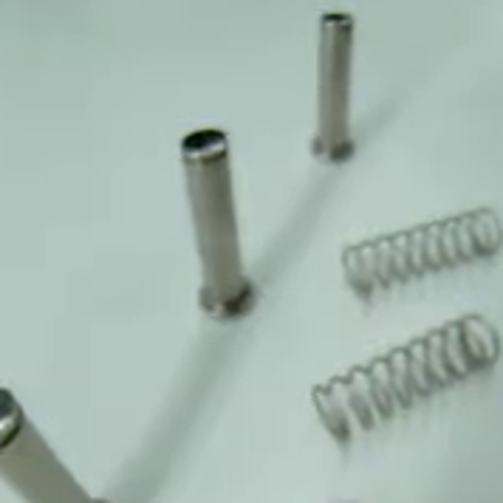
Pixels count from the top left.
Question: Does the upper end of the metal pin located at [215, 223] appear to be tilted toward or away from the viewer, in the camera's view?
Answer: Toward.

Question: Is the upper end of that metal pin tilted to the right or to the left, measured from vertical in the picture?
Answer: Left.

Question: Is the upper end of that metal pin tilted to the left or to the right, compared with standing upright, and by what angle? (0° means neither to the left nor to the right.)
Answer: 0 deg.

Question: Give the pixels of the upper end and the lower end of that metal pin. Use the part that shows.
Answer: [202, 130] and [231, 317]

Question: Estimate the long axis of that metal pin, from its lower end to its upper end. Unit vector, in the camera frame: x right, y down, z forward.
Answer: (-0.08, -0.71, -0.70)

